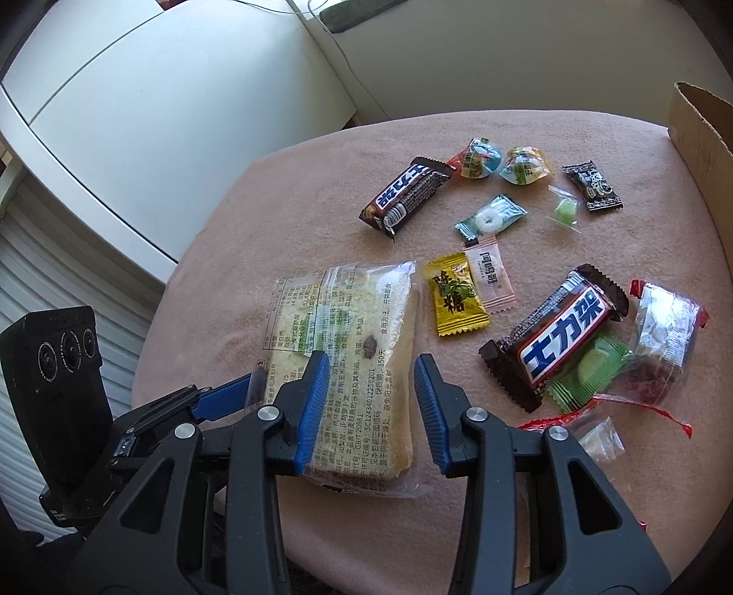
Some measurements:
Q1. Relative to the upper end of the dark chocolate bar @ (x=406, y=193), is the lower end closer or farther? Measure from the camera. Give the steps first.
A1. Ends: lower (x=371, y=230); upper (x=442, y=157)
Axis, upper to lower (right, down, forward): (-0.66, 0.74, -0.11)
Result: Closer.

